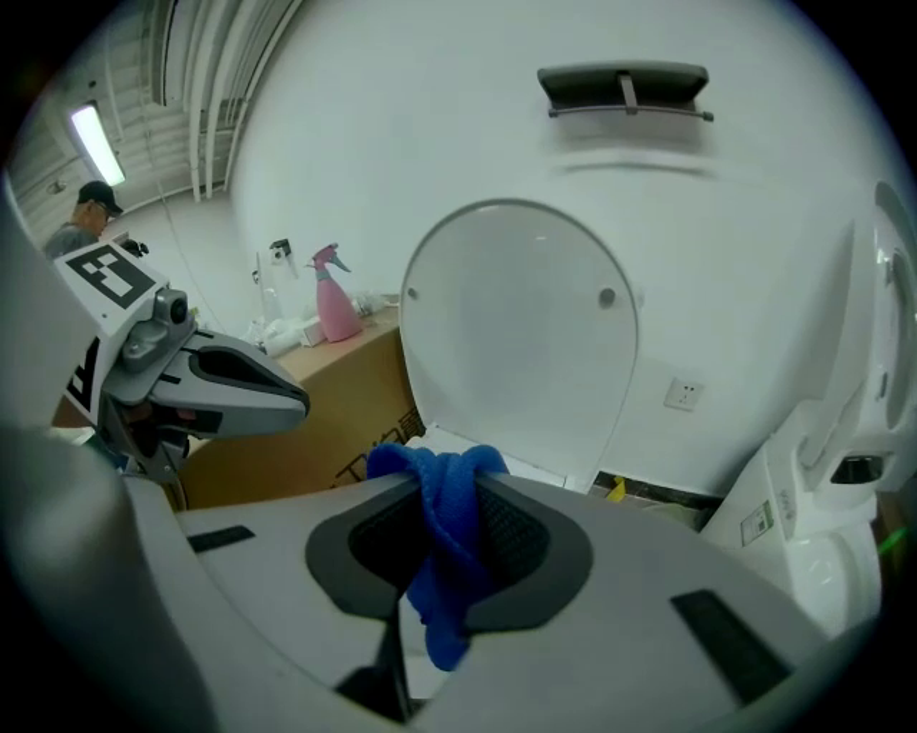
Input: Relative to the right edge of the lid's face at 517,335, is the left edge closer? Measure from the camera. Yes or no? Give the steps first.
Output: Normal (right, down, forward): [-0.59, 0.40, -0.70]
Result: No.
